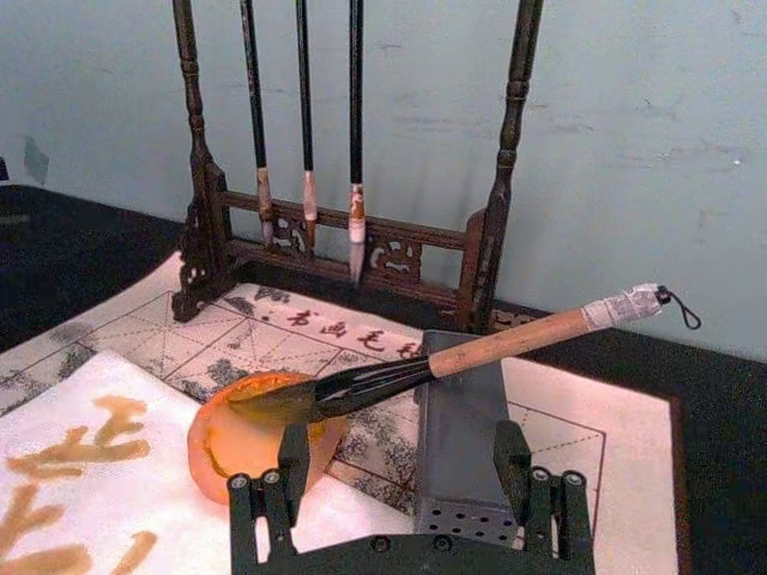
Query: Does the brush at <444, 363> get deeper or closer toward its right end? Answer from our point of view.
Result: Closer.
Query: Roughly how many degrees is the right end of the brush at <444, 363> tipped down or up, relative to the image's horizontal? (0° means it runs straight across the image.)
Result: 17° up.
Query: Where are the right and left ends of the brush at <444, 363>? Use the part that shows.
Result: <670, 295> and <233, 425>
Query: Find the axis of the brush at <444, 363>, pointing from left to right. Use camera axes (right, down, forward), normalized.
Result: [0.86, -0.33, -0.38]
